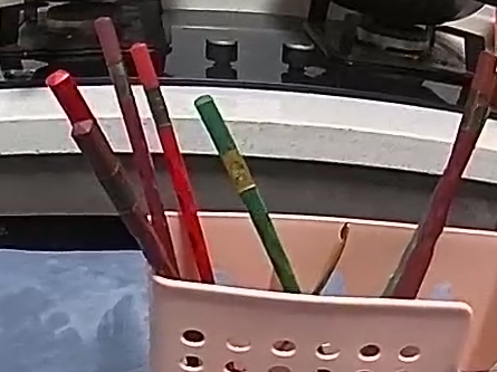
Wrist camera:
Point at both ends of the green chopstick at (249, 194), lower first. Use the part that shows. (294, 295) and (200, 96)
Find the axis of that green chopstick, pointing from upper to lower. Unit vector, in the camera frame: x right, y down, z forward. x=0.38, y=0.83, z=0.42
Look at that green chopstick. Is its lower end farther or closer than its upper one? Farther.
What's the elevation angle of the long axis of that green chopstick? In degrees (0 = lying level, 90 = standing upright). 63 degrees.
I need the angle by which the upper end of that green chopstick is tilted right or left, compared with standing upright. Left by 27 degrees.
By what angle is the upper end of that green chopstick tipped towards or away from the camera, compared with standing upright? Towards the camera by 2 degrees.
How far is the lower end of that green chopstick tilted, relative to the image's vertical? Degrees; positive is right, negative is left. 25
